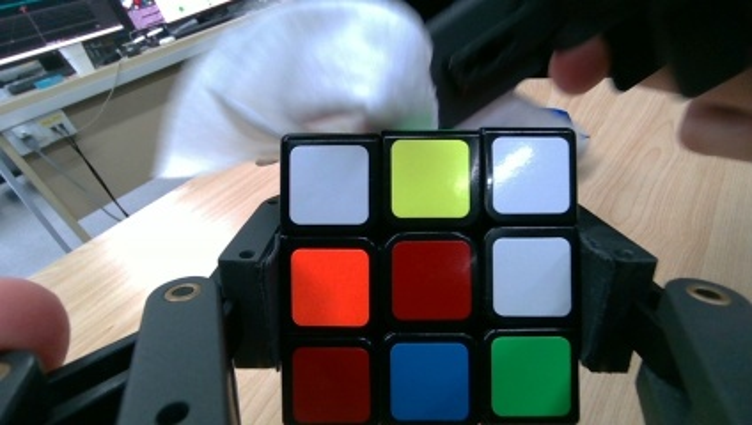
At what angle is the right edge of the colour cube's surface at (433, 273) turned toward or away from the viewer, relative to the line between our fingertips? 2 degrees toward the viewer
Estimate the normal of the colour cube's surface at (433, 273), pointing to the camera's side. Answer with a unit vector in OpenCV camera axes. x=-0.04, y=-0.03, z=-1.00
